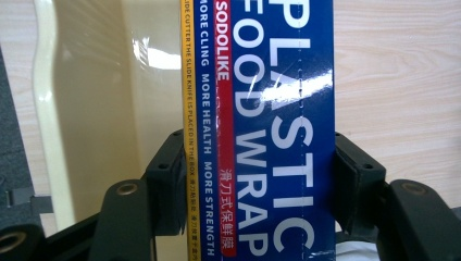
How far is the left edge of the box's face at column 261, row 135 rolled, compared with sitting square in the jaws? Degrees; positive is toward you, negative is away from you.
4
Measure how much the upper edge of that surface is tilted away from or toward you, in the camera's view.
Toward by 2 degrees.
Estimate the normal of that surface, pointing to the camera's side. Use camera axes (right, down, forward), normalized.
[0.07, 0.02, -1.00]
